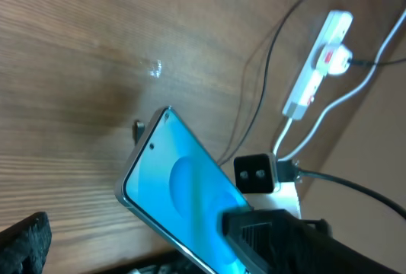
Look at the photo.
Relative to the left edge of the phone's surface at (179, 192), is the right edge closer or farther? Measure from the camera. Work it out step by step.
Normal (right, down, forward): (0.82, -0.21, -0.53)
Result: farther

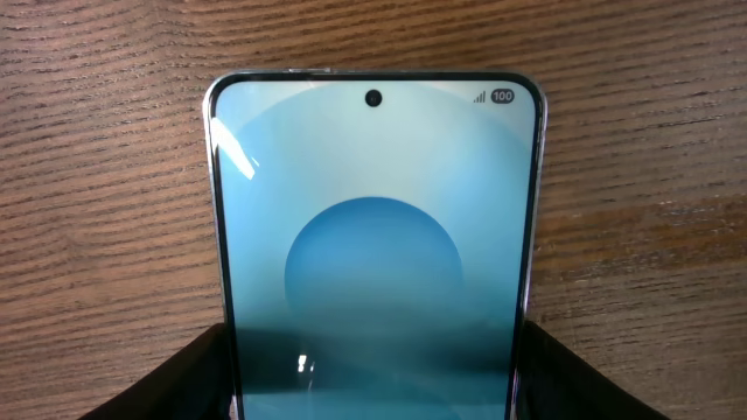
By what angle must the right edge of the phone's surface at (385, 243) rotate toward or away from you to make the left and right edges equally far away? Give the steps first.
Normal (right, down, forward): (0.00, 0.24, -0.97)
Result: turn it toward me by 2°

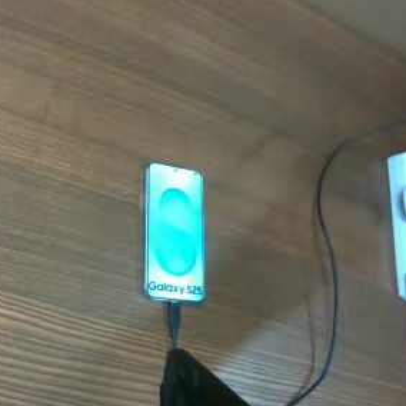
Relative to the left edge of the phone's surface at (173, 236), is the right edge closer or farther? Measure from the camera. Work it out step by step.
Normal (right, down, forward): (0.56, -0.26, -0.79)
Result: farther

